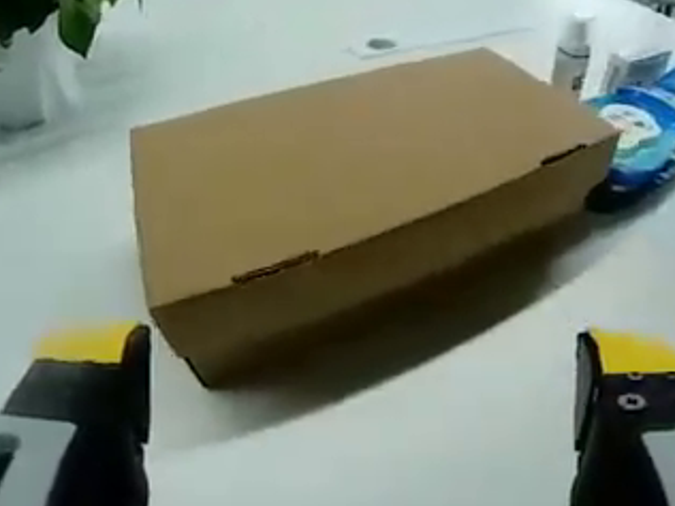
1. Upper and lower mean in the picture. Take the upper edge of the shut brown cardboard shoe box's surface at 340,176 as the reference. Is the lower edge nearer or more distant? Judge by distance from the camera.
nearer
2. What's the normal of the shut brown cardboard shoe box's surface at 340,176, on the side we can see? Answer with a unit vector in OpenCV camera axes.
x=-0.05, y=-0.65, z=-0.76
